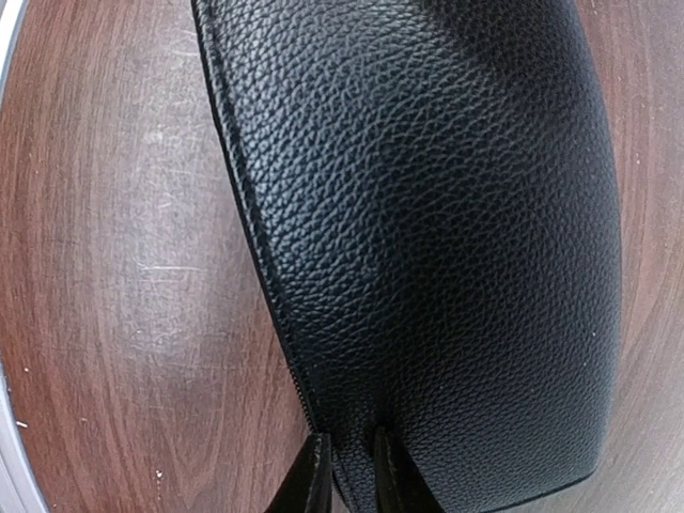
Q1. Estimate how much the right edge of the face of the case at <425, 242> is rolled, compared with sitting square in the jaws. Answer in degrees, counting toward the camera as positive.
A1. -5

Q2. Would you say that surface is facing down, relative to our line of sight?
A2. yes

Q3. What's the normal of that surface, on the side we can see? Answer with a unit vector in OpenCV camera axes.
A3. x=0.07, y=0.21, z=-0.98

